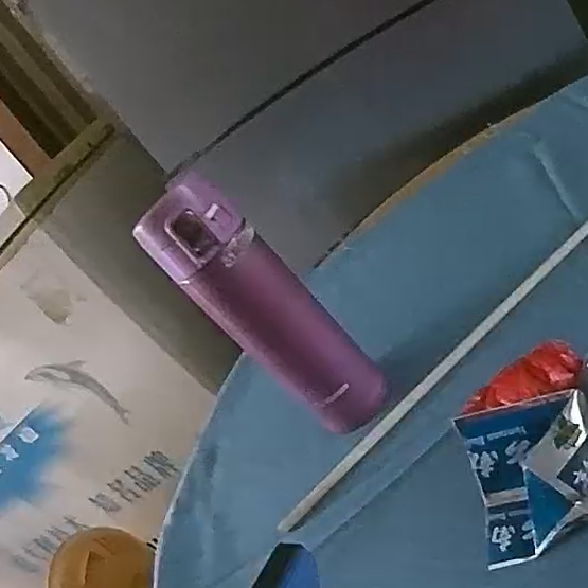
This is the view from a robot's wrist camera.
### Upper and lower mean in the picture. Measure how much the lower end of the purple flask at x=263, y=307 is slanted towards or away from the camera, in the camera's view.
Away by 24°

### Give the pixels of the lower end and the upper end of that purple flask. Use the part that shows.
x=371, y=418 and x=159, y=194

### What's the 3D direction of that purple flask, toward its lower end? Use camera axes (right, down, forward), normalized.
(0.62, 0.68, 0.39)

